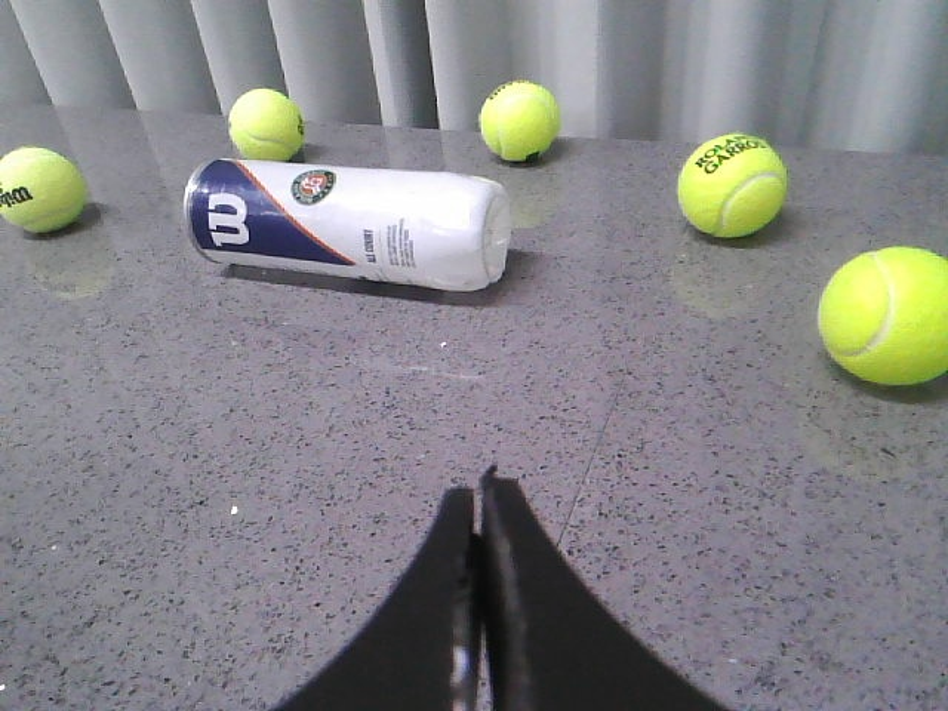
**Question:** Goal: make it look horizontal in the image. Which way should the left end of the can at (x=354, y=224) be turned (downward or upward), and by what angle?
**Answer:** Turn it 6° down

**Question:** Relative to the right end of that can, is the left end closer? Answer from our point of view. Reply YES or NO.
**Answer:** NO

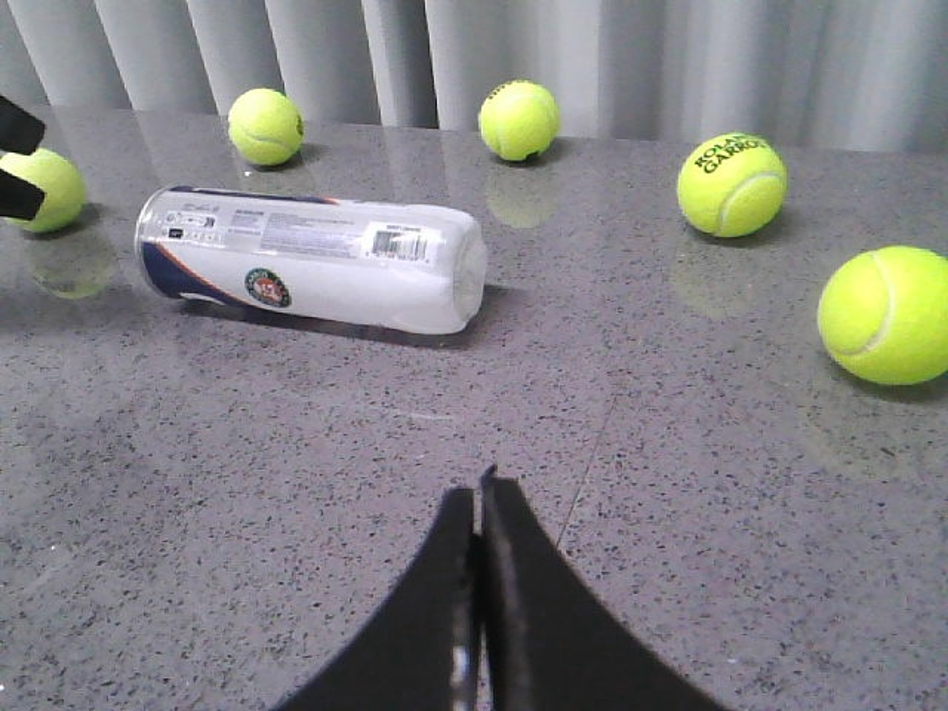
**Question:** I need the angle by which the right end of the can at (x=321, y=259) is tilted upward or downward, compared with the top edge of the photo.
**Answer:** 7° down

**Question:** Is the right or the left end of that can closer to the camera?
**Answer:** Right

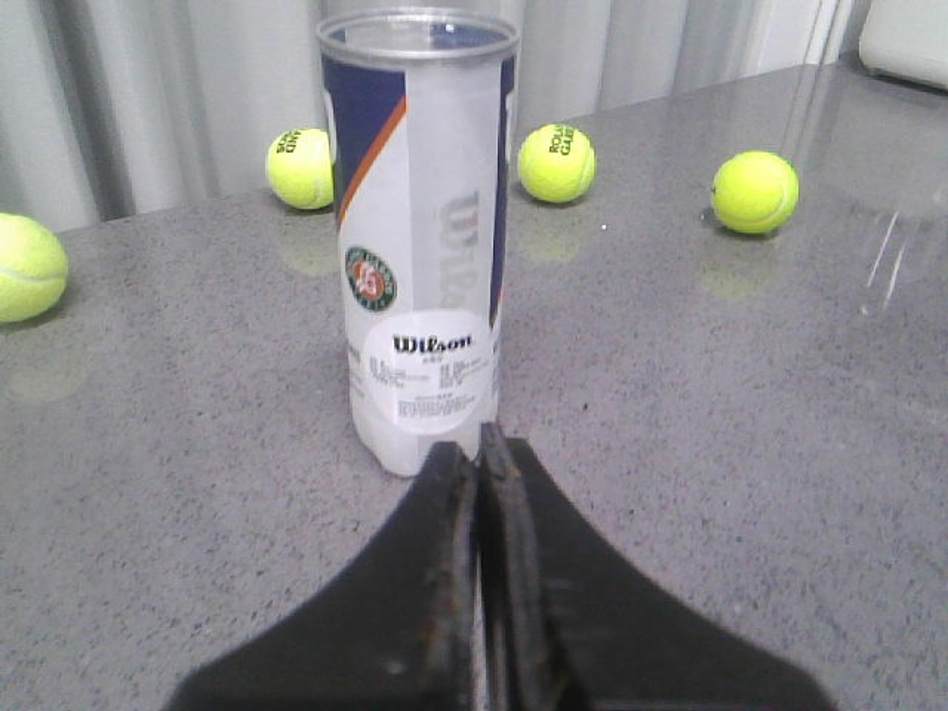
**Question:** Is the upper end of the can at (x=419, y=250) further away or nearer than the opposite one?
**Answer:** Nearer

